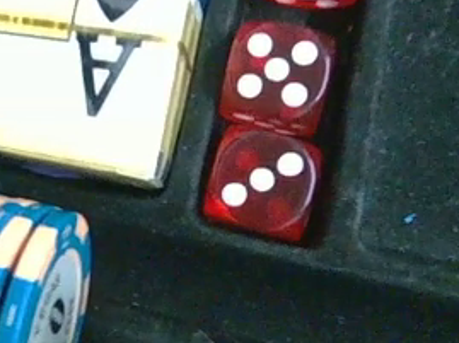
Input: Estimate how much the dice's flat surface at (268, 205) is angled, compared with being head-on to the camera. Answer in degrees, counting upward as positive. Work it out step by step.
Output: Normal (right, down, forward): (-0.01, -0.07, -1.00)
Result: 1
